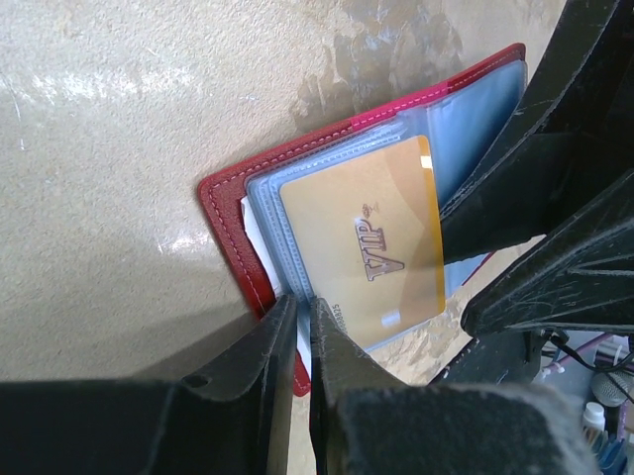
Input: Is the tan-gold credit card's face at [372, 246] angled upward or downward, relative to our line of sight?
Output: Down
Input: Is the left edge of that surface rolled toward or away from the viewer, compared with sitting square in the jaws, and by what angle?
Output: Toward by 15°
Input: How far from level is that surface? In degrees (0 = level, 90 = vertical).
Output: 30°
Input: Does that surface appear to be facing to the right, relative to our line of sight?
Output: Yes
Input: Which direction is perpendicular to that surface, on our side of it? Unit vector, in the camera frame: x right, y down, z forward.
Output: [0.25, 0.43, -0.87]
